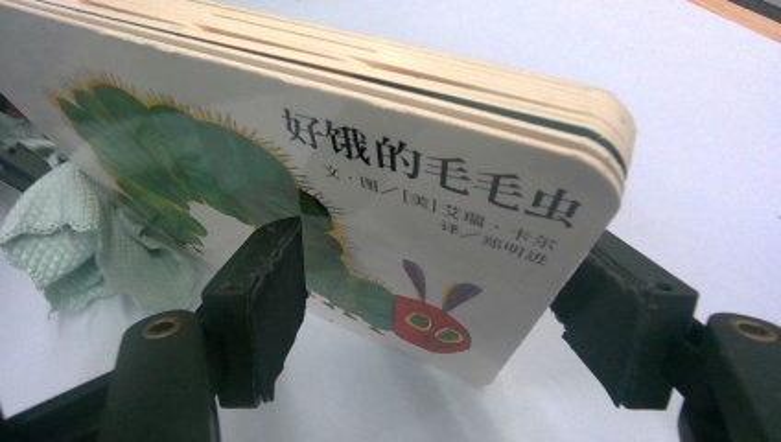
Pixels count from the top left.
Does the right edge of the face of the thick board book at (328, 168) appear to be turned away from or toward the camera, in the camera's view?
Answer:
Toward the camera
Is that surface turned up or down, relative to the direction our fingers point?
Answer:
Down
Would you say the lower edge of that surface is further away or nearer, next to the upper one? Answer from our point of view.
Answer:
Further away
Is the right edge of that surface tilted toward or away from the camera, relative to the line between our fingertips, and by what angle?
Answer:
25° toward the camera
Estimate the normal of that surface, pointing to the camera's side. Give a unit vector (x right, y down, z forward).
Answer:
x=-0.42, y=0.74, z=-0.52
